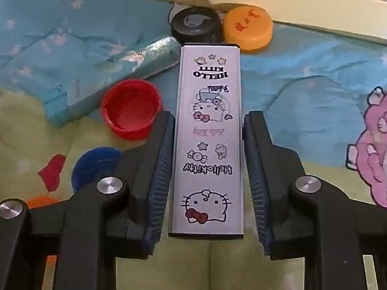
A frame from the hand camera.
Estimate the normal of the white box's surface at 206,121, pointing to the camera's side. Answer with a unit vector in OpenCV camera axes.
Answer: [-0.05, -0.32, -0.95]
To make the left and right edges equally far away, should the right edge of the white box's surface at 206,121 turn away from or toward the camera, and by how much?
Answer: Turn it away from the camera by 1 degree
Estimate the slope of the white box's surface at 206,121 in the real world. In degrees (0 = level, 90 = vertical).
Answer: 6 degrees
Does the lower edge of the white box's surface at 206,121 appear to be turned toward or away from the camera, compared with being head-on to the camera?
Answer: Toward the camera
